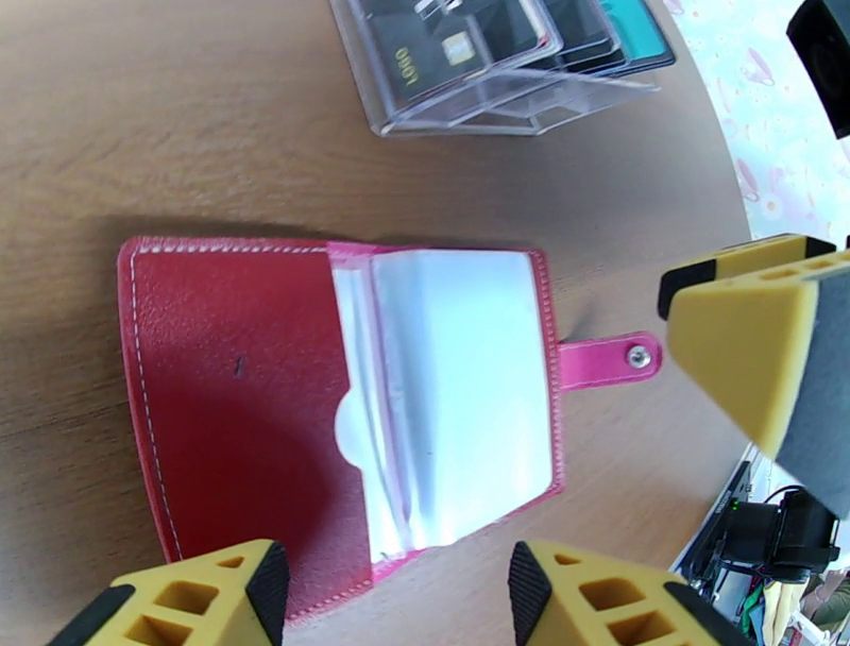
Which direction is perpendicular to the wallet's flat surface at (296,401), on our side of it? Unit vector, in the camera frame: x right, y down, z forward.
[0.60, -0.08, -0.79]

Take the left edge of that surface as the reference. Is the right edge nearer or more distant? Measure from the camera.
more distant

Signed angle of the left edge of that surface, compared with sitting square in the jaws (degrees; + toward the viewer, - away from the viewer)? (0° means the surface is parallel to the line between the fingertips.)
34

